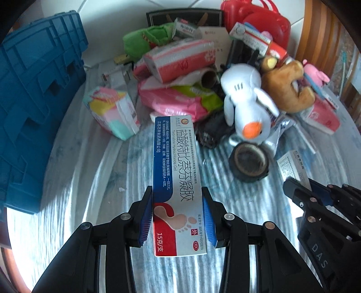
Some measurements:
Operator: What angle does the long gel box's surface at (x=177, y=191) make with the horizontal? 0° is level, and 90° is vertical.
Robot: 4°
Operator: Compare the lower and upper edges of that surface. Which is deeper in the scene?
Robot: upper
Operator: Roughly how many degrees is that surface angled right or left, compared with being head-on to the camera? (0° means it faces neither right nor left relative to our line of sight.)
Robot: 0°
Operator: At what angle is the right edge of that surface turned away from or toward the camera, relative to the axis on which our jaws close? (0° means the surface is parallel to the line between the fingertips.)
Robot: 1° toward
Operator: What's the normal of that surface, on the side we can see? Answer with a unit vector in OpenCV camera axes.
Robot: (0.01, -0.53, -0.85)
